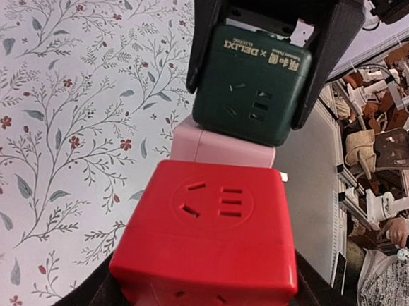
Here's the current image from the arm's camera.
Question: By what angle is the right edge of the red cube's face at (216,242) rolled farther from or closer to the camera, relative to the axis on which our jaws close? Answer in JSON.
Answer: {"direction": "none", "degrees": 0}

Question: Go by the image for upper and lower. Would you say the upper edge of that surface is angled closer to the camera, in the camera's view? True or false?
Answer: False.

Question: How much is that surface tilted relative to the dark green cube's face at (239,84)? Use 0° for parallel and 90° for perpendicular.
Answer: 80°.

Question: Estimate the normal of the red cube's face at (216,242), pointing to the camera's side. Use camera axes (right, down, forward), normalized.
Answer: (0.01, -0.83, -0.56)

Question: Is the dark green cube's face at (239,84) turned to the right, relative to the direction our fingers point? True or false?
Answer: False.

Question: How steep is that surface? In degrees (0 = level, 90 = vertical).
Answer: 64°.

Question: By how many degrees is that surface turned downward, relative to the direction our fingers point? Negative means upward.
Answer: -5

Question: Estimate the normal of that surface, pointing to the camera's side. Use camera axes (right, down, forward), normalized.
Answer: (-0.18, 0.41, -0.90)

